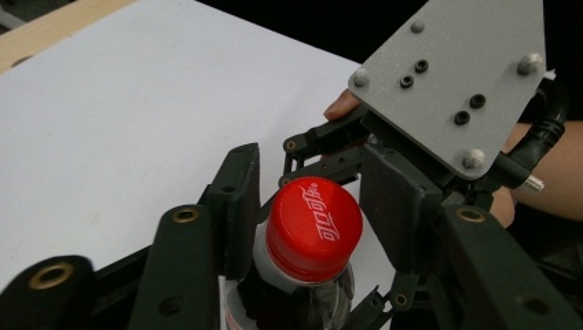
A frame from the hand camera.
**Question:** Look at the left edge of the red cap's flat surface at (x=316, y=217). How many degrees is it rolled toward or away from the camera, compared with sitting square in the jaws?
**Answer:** 11° toward

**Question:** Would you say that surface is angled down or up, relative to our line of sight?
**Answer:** Up

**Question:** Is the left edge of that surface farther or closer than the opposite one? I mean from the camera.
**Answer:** Closer

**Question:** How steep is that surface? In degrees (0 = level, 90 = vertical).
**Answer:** 3°

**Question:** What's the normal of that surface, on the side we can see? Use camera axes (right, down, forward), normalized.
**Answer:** [0.19, -0.60, -0.77]

